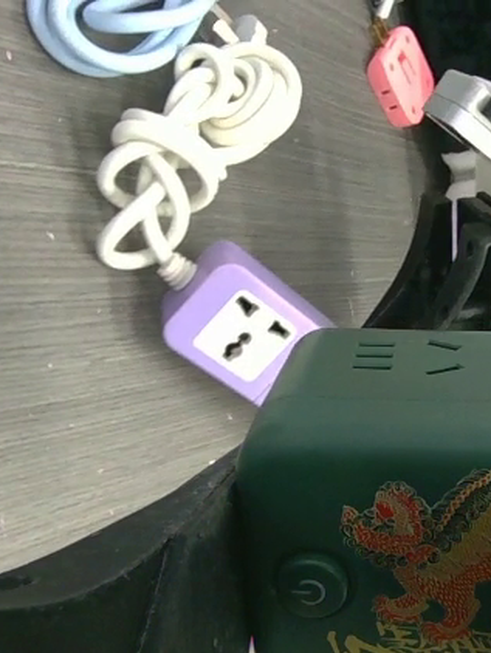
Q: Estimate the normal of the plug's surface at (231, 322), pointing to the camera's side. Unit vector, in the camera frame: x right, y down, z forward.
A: [0.12, 0.25, -0.96]
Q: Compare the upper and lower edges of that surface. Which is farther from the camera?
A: lower
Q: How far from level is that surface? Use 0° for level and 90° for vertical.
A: 43°
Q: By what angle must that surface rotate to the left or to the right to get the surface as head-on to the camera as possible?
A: turn it left by 6°
